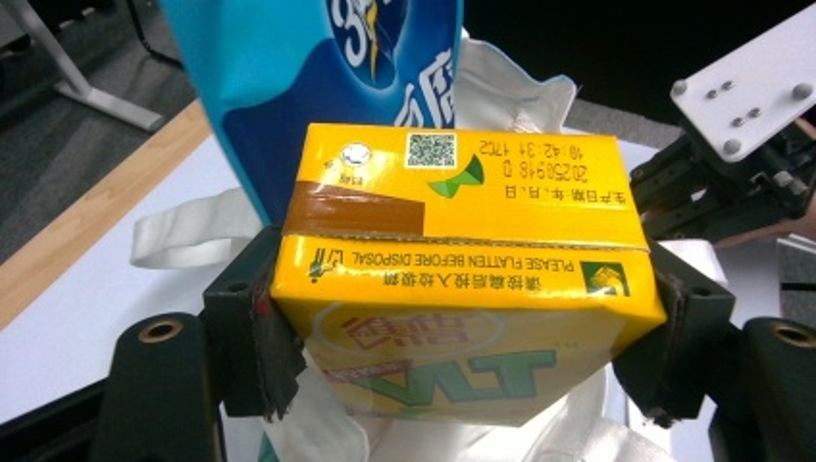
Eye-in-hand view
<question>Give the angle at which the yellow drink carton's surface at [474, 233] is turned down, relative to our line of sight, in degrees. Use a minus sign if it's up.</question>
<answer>-27</answer>
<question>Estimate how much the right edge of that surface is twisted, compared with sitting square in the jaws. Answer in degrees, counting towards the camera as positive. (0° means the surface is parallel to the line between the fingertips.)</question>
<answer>0</answer>
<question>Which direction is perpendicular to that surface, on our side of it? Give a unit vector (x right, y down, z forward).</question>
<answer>x=0.00, y=-0.46, z=-0.89</answer>
